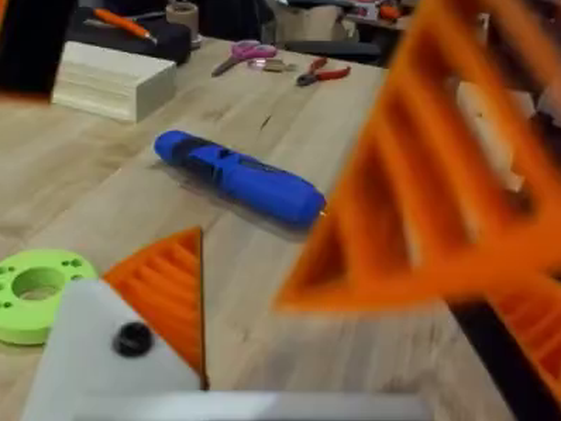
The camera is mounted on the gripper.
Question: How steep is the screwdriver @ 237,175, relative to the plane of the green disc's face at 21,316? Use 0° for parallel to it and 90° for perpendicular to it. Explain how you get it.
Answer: Ends: right 319,215; left 157,136
Axis, left to right (right, down, forward): [0.79, 0.40, -0.47]
Other normal: [0.14, -0.83, -0.54]
Result: 2 degrees

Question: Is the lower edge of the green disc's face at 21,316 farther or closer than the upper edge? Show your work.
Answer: Normal (right, down, forward): [0.14, -0.83, -0.54]
Result: closer

